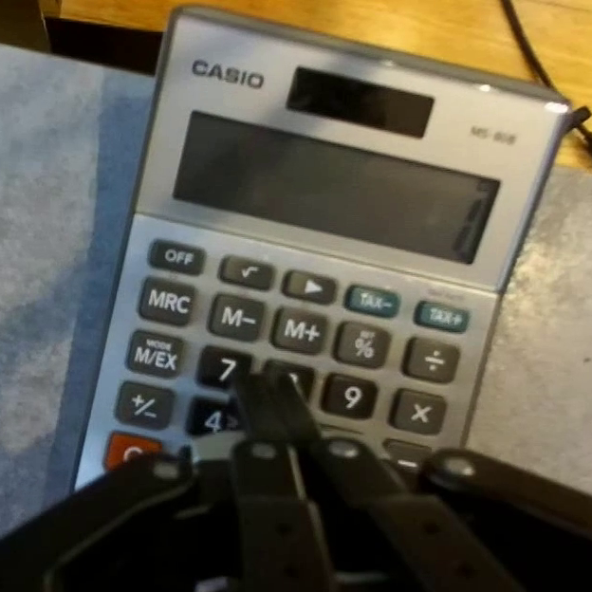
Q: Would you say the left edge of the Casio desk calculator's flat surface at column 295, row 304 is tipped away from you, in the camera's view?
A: no
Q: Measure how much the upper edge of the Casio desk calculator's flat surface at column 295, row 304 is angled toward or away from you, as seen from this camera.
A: 0 degrees
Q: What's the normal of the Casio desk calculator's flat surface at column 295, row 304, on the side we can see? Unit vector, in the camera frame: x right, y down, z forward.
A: x=0.25, y=0.00, z=-0.97
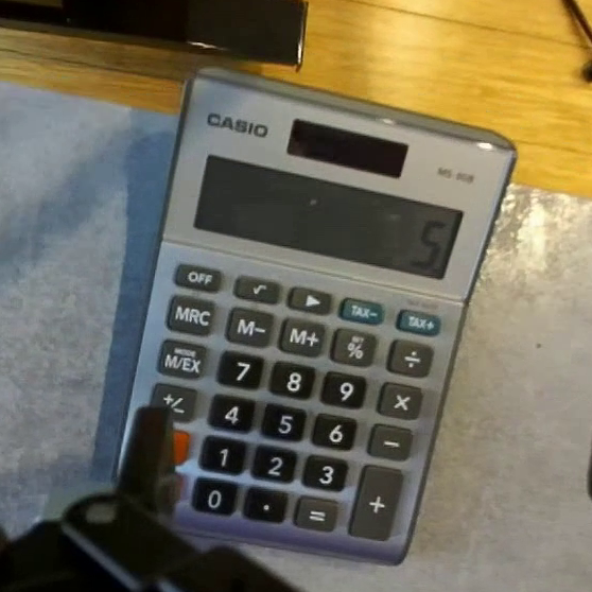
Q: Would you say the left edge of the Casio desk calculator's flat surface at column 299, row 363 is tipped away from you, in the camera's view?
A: no
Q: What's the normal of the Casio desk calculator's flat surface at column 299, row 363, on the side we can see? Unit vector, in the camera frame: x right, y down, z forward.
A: x=0.18, y=0.07, z=-0.98
